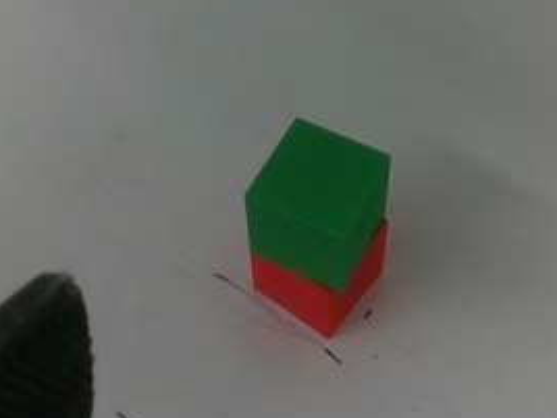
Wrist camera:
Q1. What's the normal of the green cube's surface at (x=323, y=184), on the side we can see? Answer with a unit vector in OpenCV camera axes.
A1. [-0.02, -0.47, -0.88]

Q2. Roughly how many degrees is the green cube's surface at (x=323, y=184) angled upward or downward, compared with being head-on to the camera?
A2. 30° up.

